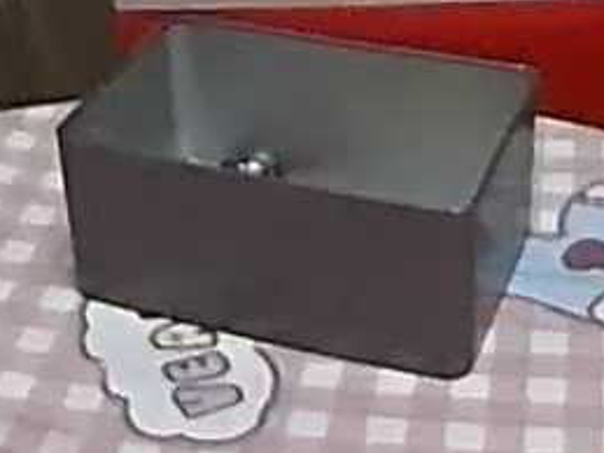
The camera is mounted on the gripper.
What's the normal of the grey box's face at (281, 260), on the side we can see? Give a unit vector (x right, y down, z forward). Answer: x=-0.35, y=0.54, z=-0.76
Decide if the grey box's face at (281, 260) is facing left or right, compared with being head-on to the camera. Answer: left
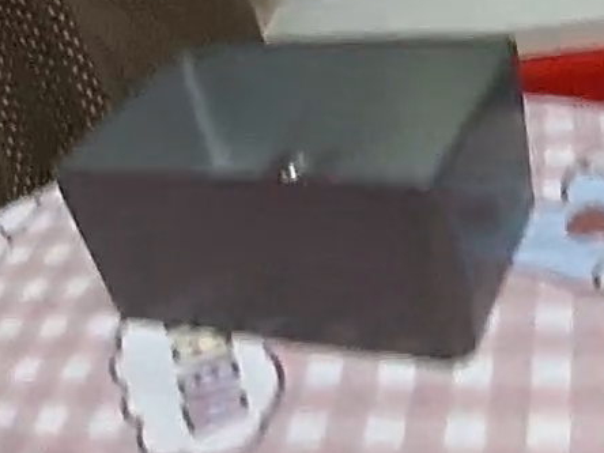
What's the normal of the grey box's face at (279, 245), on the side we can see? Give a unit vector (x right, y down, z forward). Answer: x=-0.42, y=0.60, z=-0.69
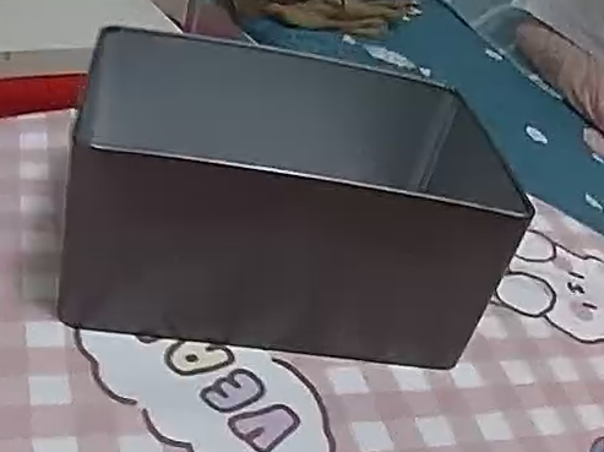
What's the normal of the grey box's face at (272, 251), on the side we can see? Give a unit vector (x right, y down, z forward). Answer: x=0.11, y=0.59, z=-0.80
